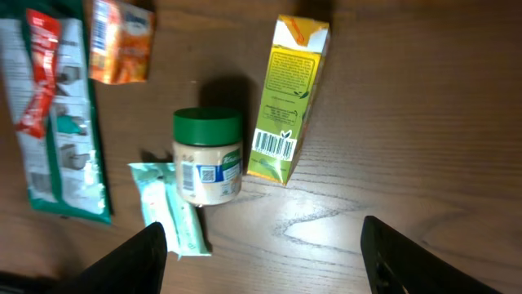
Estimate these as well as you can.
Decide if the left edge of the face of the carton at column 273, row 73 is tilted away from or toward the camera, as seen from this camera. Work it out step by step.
Normal (right, down, forward): x=-0.29, y=0.23, z=-0.93
Result: Away
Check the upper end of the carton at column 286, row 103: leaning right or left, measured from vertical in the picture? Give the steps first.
Ends: upper column 302, row 17; lower column 271, row 182
Result: Right
